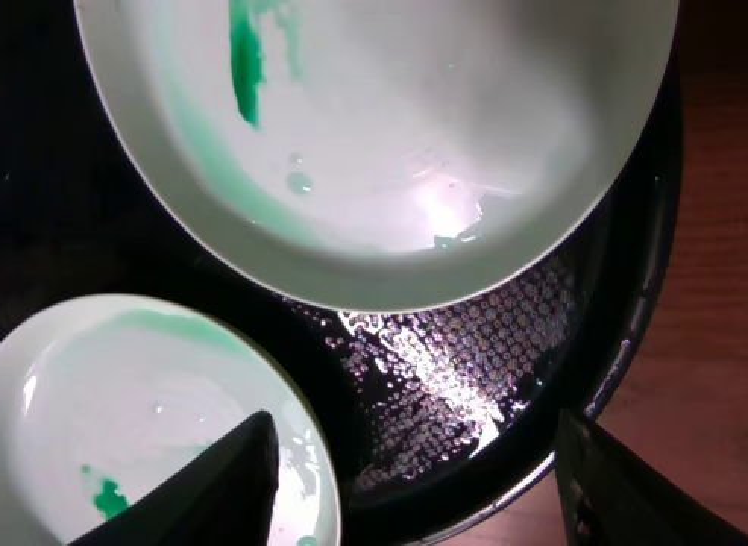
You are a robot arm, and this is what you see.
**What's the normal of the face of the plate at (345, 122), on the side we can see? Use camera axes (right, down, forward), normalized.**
(-0.25, 0.32, -0.91)

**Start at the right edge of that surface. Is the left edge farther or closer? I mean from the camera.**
Farther.

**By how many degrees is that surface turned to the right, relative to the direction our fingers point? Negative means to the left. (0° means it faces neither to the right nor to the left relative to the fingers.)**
-10

